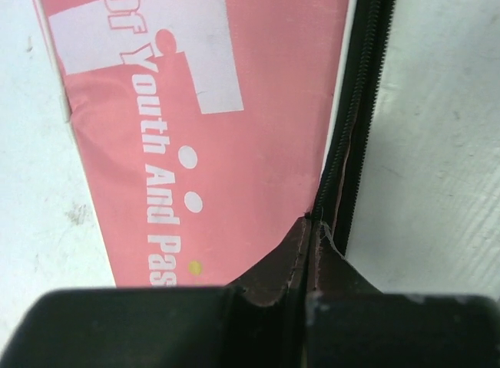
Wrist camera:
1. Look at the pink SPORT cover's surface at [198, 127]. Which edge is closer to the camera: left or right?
the right edge
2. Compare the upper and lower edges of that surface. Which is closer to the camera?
the upper edge
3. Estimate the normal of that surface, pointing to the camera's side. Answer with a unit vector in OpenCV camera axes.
(-0.45, 0.28, -0.85)
